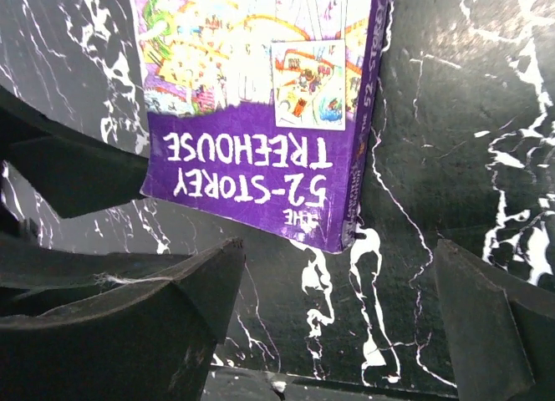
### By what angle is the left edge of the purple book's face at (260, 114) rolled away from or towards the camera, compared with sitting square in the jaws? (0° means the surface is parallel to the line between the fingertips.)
23 degrees away from the camera

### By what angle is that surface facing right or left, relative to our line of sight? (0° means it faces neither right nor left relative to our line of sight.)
36 degrees left

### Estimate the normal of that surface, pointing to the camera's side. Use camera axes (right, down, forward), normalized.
(-0.55, 0.26, -0.79)

